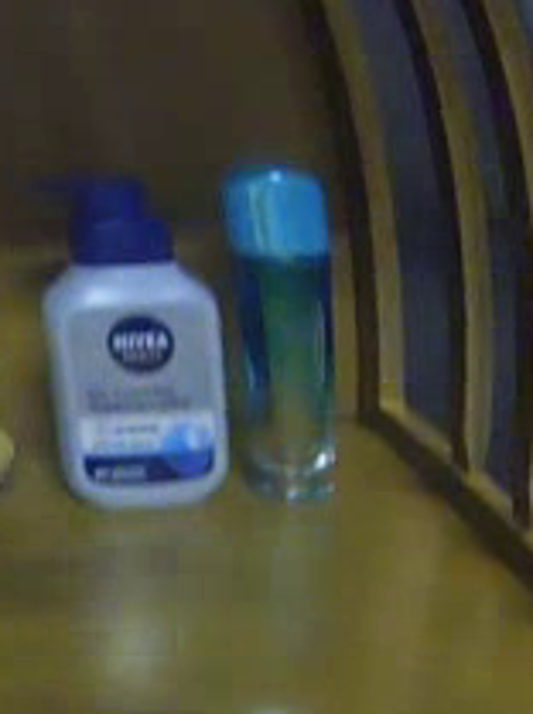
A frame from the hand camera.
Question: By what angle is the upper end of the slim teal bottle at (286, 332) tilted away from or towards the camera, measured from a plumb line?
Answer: 3 degrees towards the camera

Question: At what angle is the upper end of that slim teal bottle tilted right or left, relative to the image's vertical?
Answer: 3 degrees left

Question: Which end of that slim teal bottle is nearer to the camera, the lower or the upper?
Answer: The upper end

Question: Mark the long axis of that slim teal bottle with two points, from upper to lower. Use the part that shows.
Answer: (270, 167) and (285, 500)

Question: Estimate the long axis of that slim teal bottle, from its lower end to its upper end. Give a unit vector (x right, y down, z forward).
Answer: (0.03, -0.93, -0.36)

